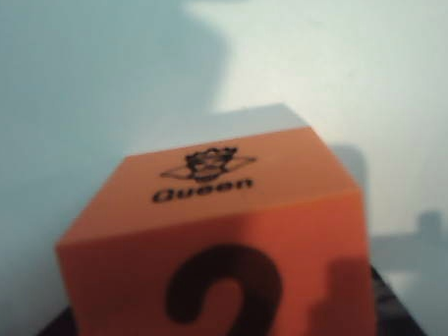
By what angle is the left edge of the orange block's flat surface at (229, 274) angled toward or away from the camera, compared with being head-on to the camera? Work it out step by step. Normal (right, down, forward): [-0.02, 0.33, -0.94]
Result: 0°
